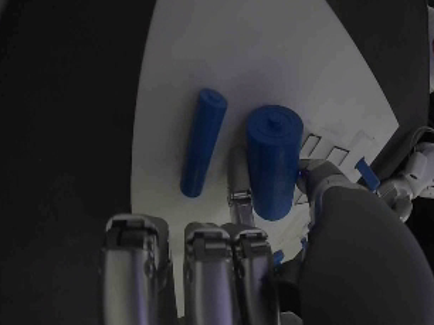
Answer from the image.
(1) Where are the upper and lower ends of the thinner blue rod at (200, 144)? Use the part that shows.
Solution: (214, 91) and (189, 197)
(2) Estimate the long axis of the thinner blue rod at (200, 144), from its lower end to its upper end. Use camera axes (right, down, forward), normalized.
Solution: [0.28, -0.76, -0.58]
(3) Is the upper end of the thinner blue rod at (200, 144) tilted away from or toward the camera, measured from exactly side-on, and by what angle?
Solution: 35 deg toward
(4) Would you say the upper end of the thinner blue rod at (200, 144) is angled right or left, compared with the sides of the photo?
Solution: right
